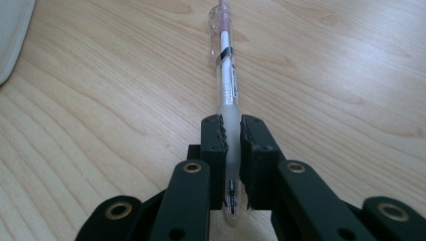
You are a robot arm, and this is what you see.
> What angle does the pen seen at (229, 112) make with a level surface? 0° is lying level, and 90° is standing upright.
3 degrees
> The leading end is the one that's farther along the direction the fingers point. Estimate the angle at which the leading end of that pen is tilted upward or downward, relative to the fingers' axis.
47 degrees up
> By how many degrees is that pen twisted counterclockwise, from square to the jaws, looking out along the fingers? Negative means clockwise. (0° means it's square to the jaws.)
4
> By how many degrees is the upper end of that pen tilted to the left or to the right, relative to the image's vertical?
6 degrees left
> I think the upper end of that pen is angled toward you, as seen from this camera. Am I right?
No
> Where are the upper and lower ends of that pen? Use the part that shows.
(218, 0) and (239, 221)
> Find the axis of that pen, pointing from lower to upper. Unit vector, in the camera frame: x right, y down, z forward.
[-0.05, -0.90, 0.43]
